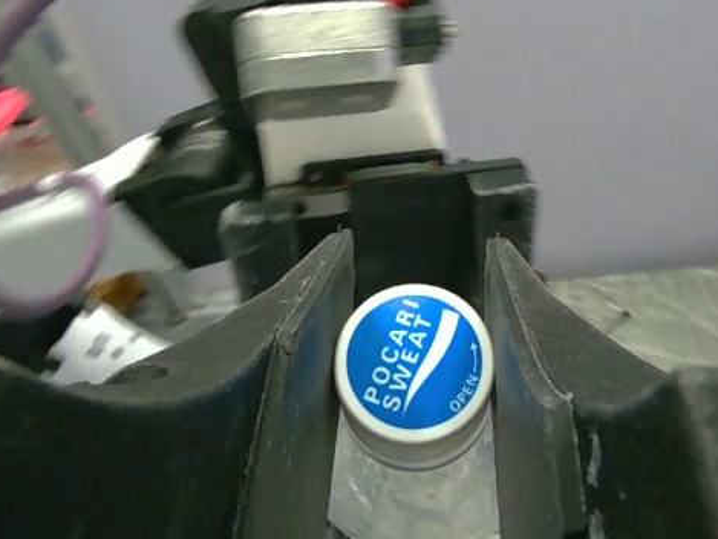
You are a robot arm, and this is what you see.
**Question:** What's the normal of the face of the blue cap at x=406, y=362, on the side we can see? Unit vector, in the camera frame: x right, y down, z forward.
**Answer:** (-0.12, -0.36, -0.92)

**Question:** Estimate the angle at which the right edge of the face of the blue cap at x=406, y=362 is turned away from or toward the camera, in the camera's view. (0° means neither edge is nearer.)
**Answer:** Toward the camera by 3 deg

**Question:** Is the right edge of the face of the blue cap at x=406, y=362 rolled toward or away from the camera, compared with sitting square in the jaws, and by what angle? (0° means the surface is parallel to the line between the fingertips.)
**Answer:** 0 deg

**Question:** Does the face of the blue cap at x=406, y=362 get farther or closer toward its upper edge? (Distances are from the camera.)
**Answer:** Farther

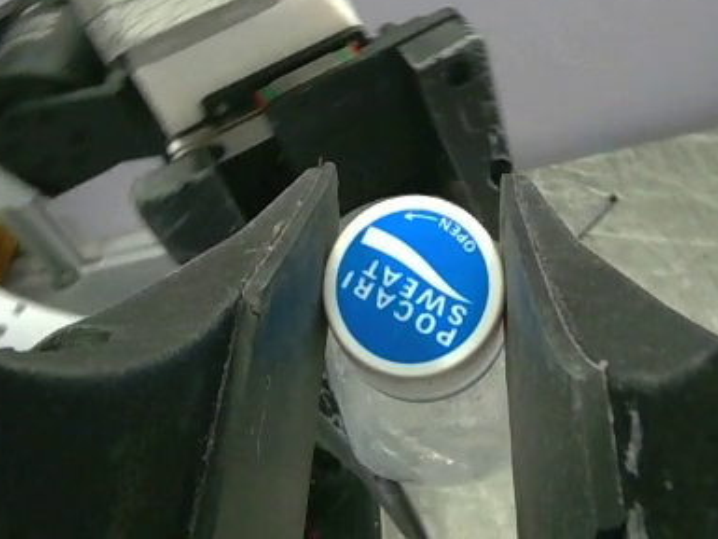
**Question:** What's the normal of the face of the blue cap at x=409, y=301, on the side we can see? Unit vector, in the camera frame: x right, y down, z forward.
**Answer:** (-0.22, -0.16, -0.96)

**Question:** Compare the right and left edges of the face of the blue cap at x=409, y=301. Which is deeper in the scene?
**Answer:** The left edge

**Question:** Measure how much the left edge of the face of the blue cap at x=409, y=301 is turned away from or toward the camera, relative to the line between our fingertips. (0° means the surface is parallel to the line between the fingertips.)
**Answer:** Away from the camera by 6 deg

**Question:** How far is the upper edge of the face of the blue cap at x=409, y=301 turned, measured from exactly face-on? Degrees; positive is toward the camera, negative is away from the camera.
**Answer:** -7

